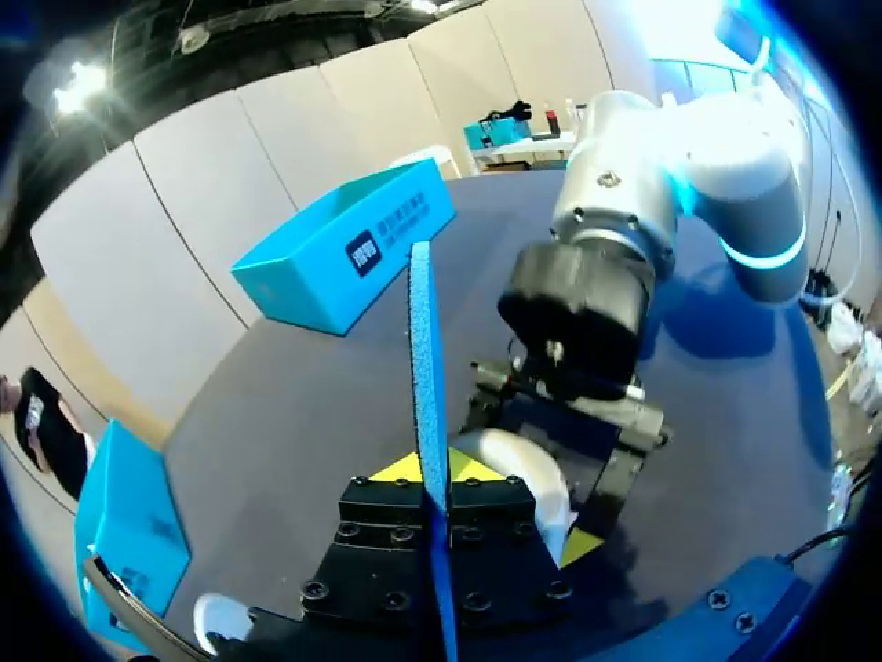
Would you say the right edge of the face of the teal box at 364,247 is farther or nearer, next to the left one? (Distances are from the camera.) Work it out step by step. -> Normal (right, down, forward): x=0.82, y=0.13, z=-0.55
Result: Farther.
